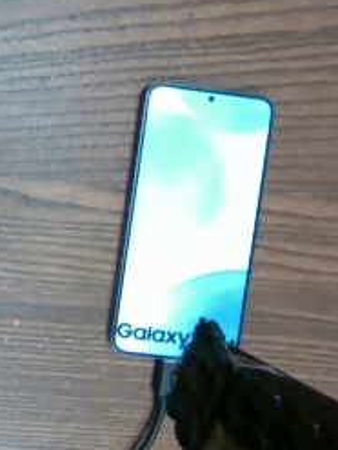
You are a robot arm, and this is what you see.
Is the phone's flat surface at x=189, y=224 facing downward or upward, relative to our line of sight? down
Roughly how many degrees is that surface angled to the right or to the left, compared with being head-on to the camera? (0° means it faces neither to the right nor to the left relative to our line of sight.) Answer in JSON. {"direction": "right", "degrees": 26}
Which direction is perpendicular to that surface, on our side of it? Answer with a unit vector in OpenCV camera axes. [0.41, 0.14, -0.90]
